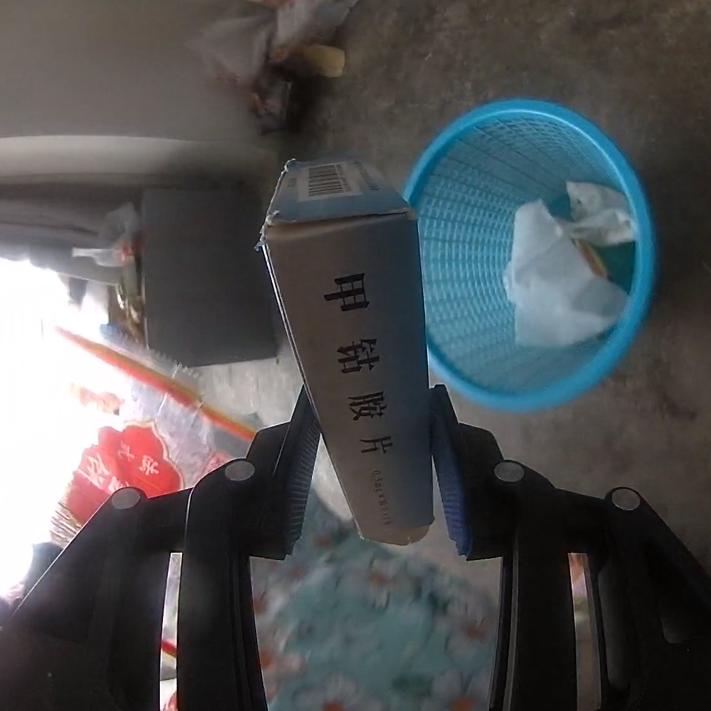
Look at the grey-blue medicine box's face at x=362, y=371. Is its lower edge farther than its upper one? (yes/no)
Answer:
yes
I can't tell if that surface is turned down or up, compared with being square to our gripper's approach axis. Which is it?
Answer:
down
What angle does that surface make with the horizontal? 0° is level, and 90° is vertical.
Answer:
63°
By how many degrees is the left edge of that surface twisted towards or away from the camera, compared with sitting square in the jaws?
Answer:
towards the camera by 8°
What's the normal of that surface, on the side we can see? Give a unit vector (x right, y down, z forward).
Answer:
[0.09, 0.58, -0.81]
